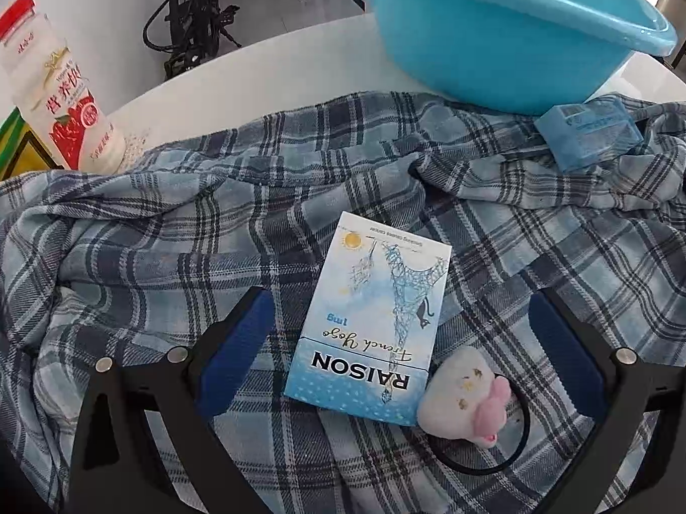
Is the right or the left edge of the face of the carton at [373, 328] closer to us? the left edge
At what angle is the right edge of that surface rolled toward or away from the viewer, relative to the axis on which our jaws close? away from the viewer by 13°
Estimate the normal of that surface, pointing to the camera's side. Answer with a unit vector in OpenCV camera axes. [0.08, -0.33, -0.94]
